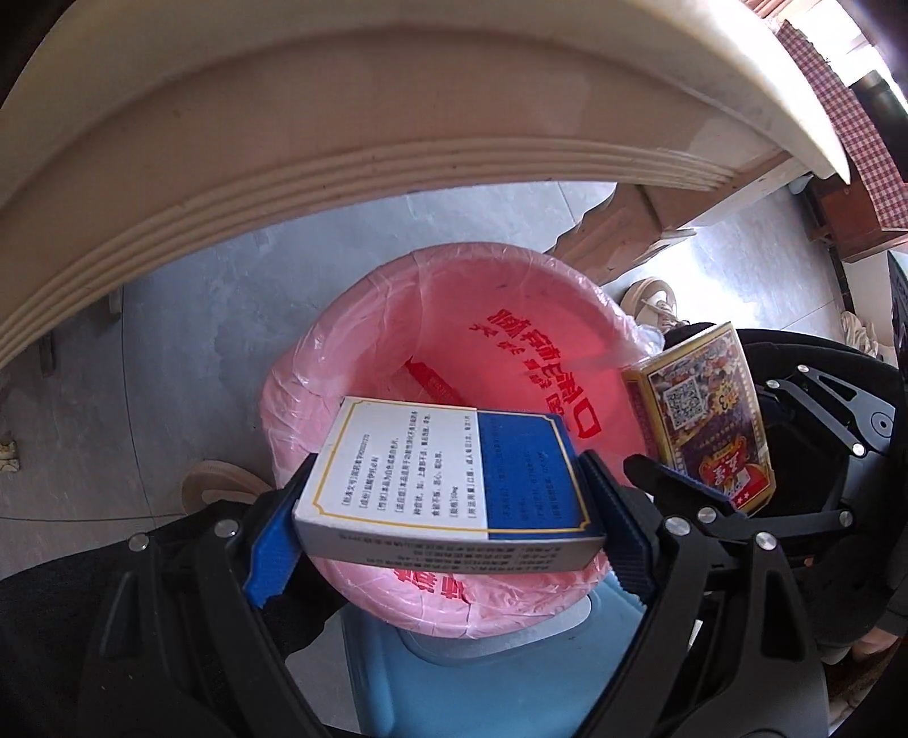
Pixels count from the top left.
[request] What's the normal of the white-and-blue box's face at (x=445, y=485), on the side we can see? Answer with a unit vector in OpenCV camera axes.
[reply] x=0.11, y=-0.87, z=-0.48
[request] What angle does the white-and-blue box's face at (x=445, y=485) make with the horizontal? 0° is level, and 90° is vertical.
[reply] 54°
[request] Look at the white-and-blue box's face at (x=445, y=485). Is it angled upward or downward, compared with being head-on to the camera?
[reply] up
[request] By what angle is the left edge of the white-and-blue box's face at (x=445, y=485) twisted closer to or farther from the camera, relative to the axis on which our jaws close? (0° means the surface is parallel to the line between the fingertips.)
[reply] closer by 6°
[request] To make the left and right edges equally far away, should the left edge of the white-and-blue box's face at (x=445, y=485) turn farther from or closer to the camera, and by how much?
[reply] turn it farther from the camera by 7°
